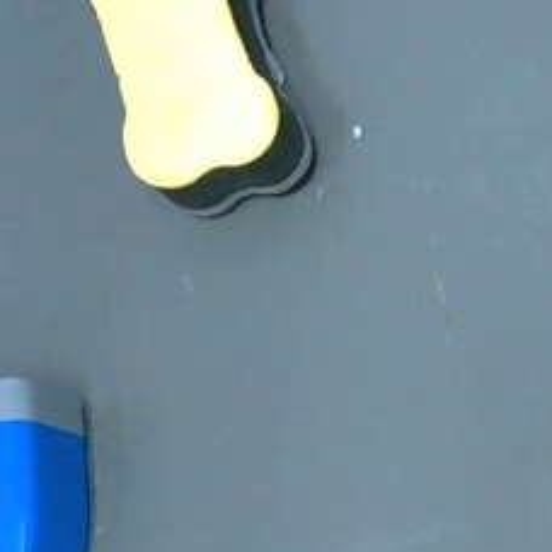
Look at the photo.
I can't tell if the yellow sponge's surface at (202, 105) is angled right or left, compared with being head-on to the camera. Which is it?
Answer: Left.
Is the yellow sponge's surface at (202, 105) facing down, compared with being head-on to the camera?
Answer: No.
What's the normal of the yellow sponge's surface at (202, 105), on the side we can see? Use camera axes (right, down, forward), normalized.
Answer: [-0.46, -0.32, -0.83]
